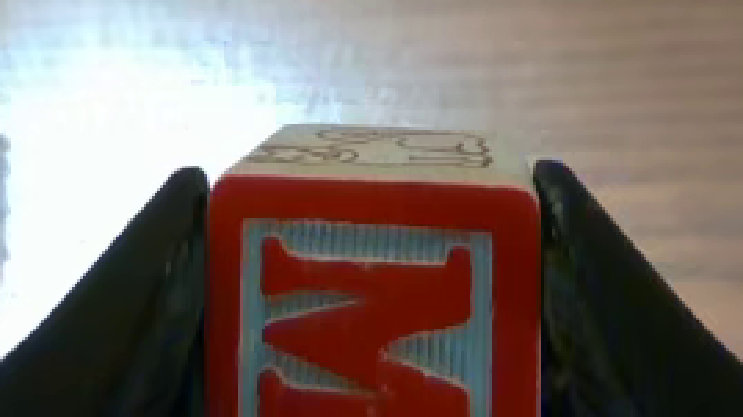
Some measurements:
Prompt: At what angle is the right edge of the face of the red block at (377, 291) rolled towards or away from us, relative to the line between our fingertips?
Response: Towards us by 3 degrees

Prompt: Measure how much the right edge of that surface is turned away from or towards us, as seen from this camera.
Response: Towards us by 2 degrees

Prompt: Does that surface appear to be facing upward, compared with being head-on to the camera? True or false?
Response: False

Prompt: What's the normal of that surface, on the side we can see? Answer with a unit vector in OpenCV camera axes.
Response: x=-0.03, y=0.22, z=-0.97

